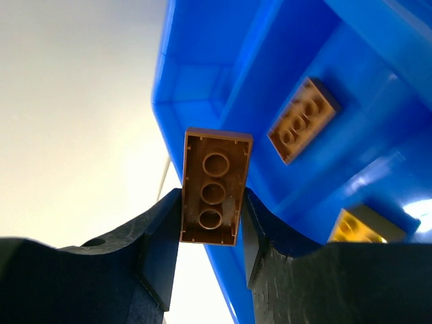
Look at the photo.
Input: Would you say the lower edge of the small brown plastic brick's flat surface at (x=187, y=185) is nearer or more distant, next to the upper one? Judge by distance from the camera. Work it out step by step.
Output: Normal (right, down, forward): x=-0.04, y=0.39, z=-0.92
Result: more distant
